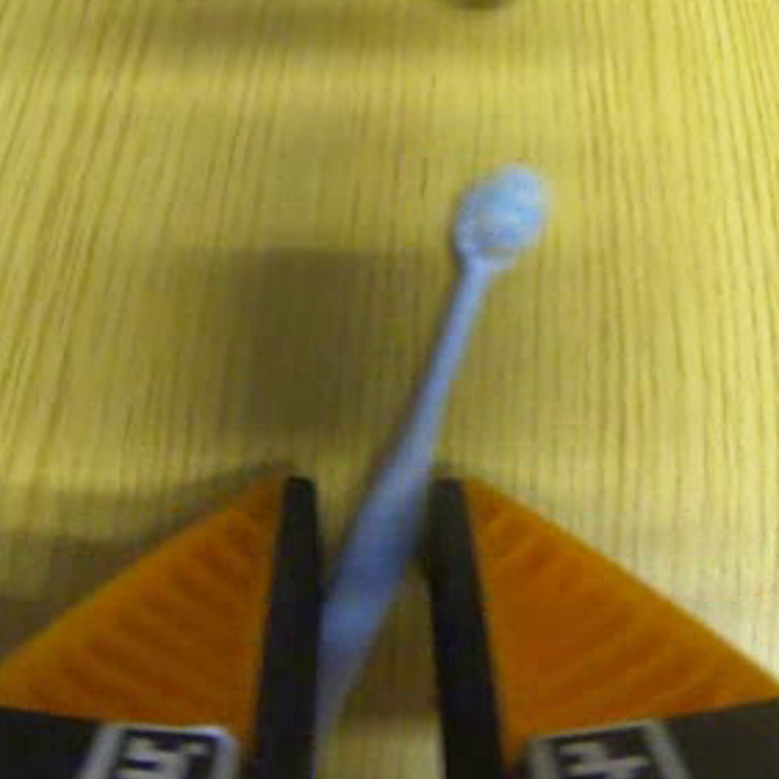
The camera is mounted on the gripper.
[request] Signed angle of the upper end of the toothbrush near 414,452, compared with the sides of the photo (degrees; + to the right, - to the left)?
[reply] 20
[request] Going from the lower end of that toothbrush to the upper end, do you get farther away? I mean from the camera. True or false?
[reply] true
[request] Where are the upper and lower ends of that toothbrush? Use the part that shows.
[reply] 509,163 and 303,733
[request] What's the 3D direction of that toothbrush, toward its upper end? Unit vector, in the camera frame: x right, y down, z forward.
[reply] [0.29, -0.91, 0.28]
